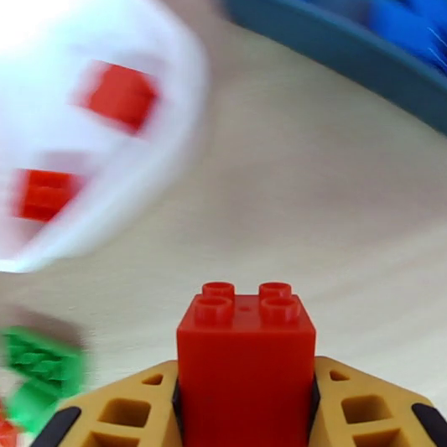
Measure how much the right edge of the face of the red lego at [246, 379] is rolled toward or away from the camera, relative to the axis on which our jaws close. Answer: 1° away
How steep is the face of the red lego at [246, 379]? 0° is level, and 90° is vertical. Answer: 12°
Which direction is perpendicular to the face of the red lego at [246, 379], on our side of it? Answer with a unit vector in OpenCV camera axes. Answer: (-0.03, 0.06, -1.00)
